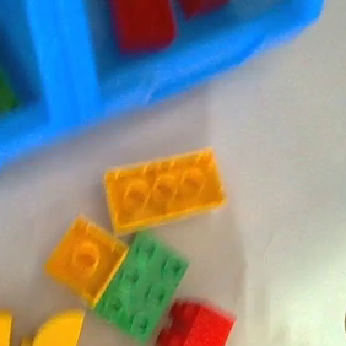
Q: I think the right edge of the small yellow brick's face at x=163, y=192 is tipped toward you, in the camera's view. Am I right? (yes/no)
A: No.
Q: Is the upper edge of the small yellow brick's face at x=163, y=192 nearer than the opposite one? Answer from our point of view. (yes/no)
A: No.
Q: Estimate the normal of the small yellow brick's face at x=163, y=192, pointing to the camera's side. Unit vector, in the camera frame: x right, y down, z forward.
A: (0.26, -0.25, -0.93)
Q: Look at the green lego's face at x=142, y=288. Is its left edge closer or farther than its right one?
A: Closer.
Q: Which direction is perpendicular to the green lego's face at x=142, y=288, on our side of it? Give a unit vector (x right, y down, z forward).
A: (0.29, -0.20, -0.94)
